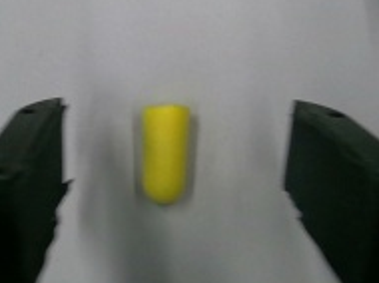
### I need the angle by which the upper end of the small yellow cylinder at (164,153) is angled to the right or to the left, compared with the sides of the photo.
0°

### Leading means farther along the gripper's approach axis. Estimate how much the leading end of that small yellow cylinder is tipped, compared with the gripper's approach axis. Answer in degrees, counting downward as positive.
-73

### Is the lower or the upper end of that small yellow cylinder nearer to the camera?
the upper end

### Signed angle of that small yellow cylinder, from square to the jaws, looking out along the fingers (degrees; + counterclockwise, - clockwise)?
0

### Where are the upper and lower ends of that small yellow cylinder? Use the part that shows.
(164,104) and (163,204)

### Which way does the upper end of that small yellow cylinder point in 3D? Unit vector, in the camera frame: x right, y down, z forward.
x=0.01, y=-0.99, z=-0.12

